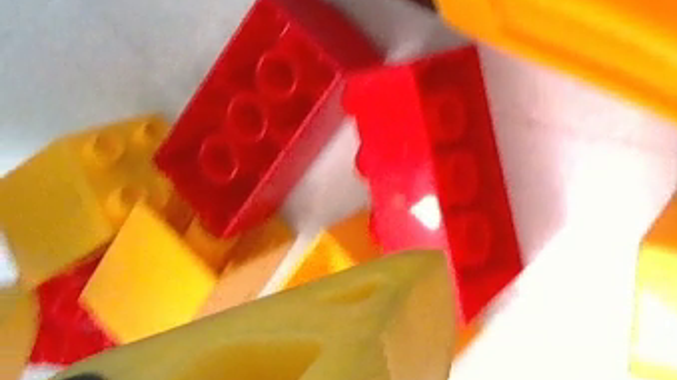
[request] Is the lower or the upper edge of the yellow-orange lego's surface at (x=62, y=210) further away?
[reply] Lower
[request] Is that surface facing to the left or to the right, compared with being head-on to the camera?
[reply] Left
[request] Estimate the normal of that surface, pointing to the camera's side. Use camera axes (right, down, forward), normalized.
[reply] x=-0.59, y=0.26, z=-0.76
